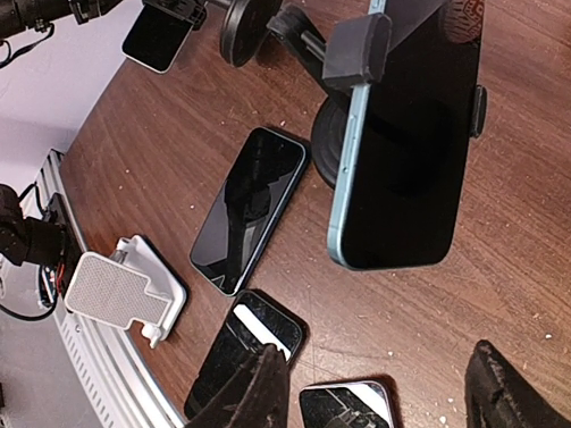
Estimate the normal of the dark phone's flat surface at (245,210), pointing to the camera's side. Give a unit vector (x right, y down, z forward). x=-0.53, y=-0.20, z=-0.82
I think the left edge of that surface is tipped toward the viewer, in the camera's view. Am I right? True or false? false
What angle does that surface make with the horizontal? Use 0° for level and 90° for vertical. 1 degree
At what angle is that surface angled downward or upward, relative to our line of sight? 16 degrees up
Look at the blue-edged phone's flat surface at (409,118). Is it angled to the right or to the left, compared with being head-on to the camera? right
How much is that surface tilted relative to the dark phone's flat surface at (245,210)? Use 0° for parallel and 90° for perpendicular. 70 degrees
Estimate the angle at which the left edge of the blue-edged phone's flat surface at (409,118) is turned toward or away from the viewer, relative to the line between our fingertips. 46 degrees toward
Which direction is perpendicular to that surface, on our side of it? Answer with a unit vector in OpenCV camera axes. x=0.55, y=0.20, z=-0.81
